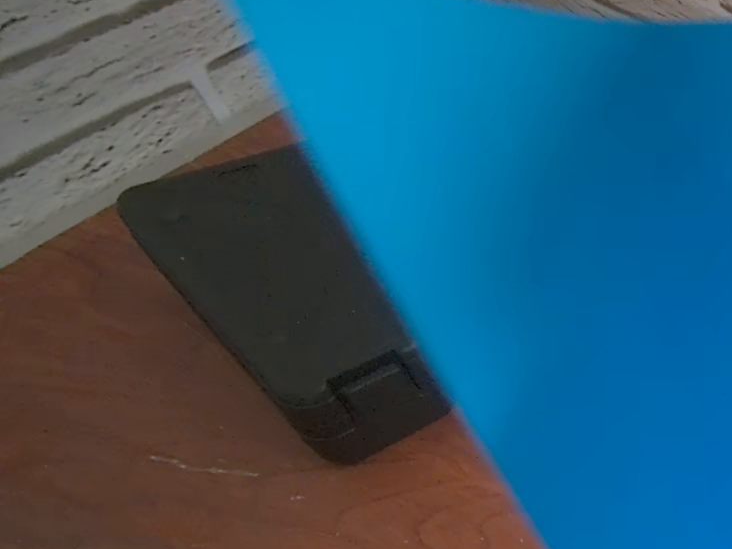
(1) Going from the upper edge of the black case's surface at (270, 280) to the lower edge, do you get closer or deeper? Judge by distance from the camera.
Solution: closer
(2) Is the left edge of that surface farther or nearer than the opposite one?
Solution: farther
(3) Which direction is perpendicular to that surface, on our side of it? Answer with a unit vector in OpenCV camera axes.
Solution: x=-0.29, y=-0.70, z=-0.65
